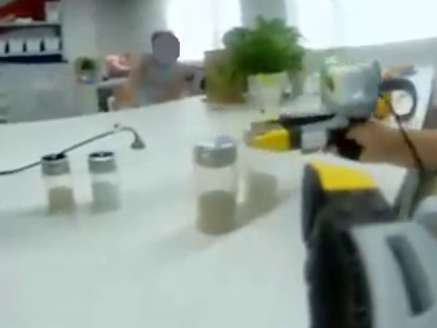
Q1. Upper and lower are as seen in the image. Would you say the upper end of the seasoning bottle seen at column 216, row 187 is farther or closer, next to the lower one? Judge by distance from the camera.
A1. closer

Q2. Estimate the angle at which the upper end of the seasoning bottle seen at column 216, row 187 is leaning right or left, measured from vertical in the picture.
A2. left by 3°

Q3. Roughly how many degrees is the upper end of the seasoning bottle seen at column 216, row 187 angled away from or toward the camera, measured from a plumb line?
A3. toward by 1°

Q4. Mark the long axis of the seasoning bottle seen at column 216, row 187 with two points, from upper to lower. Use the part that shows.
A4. column 213, row 139 and column 218, row 234

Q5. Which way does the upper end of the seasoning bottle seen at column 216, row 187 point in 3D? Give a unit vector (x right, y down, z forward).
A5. [-0.07, -0.92, -0.39]

